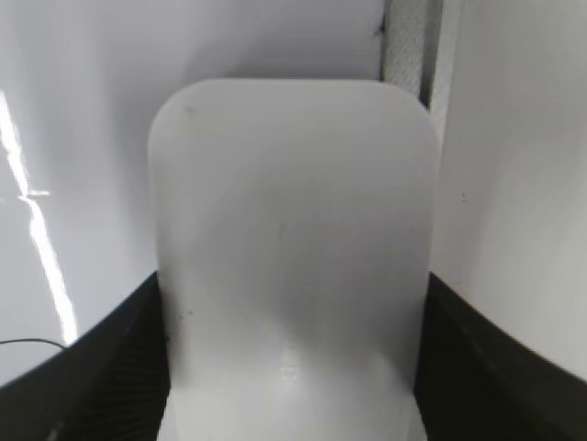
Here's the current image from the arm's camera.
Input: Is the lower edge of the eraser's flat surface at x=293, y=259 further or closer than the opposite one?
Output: further
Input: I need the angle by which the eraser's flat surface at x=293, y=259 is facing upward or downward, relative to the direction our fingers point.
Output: up by 11 degrees
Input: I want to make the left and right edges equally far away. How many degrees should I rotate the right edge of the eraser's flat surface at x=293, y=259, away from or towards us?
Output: 0 degrees
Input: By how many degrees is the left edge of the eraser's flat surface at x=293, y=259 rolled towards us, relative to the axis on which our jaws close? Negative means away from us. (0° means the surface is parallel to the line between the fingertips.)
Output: -1
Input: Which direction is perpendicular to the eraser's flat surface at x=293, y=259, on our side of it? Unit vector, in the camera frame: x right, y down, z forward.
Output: [0.00, 0.26, -0.96]
